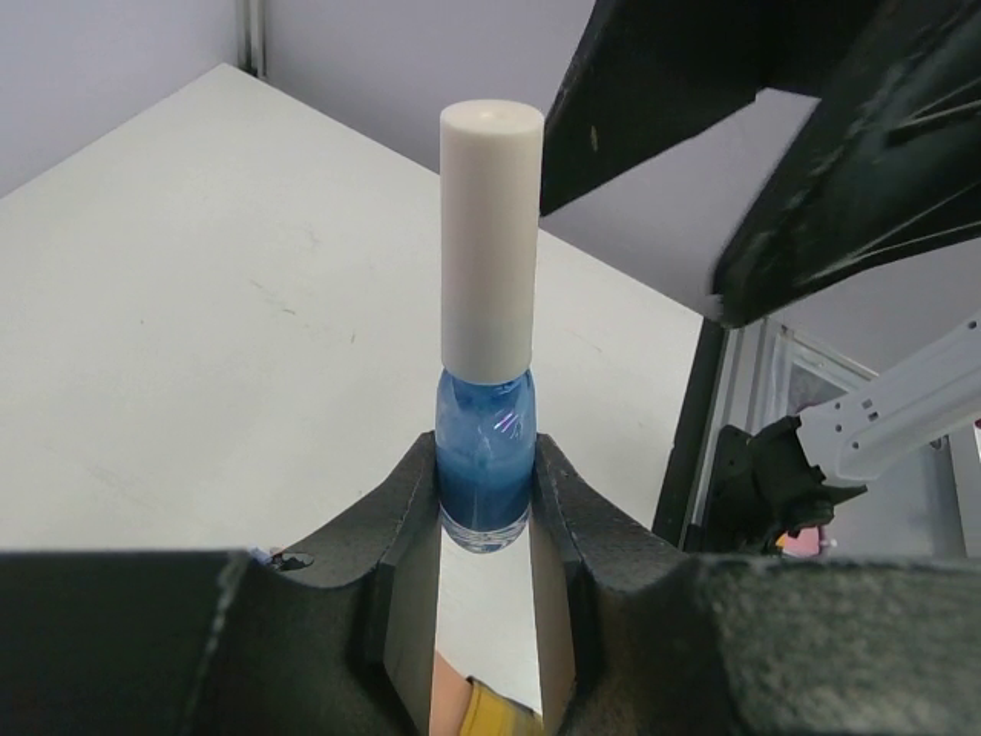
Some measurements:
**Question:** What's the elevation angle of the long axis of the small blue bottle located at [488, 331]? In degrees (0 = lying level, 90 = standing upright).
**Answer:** 63°

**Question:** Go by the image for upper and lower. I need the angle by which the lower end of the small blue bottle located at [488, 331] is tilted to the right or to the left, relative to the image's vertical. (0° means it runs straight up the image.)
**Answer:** 0°

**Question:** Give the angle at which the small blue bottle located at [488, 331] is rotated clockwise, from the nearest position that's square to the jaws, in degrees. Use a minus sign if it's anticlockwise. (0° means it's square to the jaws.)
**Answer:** 1

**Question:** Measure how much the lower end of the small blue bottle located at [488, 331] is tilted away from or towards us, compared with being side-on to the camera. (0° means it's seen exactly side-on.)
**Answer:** 35° away from us

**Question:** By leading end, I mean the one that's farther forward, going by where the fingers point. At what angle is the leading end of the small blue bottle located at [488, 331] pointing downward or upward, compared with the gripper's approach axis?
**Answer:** 74° upward

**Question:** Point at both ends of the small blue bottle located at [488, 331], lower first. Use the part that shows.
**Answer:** [486, 551] and [489, 100]

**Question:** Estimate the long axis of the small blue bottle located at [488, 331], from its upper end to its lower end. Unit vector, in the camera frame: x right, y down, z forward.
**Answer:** x=-0.01, y=0.83, z=0.56

